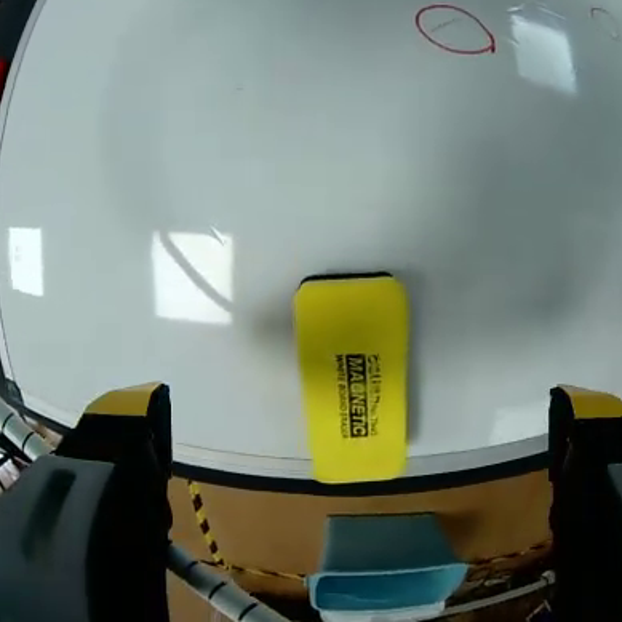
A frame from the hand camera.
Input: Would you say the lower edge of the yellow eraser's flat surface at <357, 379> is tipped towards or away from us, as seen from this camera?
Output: away
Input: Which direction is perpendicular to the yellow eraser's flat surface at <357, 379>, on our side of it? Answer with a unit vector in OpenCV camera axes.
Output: (-0.07, 0.24, -0.97)
